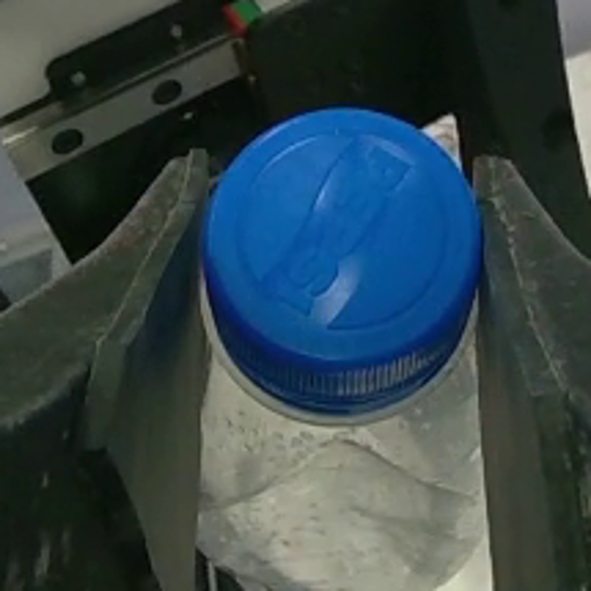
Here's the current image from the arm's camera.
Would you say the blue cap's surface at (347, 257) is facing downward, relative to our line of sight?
no
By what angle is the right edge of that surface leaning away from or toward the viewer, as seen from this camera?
toward by 4 degrees
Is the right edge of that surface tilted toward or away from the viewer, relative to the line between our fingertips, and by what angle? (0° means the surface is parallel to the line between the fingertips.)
0 degrees
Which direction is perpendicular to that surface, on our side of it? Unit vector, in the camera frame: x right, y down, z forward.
x=-0.10, y=-0.38, z=-0.92
